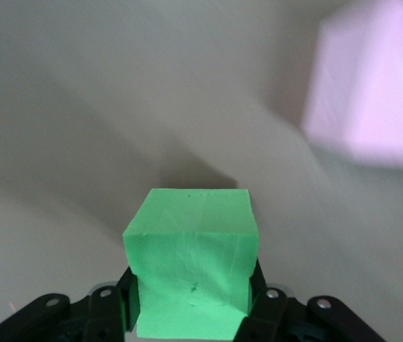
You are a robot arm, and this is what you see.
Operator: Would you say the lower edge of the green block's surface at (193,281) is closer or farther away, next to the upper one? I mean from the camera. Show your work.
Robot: Normal (right, down, forward): (-0.05, 0.26, -0.96)
Result: Farther away.
